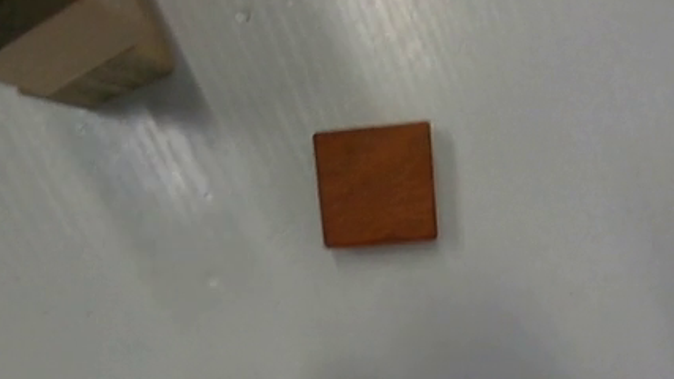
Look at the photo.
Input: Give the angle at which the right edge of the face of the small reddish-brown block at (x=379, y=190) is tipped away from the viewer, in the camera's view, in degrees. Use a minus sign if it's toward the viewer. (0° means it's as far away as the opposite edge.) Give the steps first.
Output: Normal (right, down, forward): (-0.12, 0.05, -0.99)
Result: -3
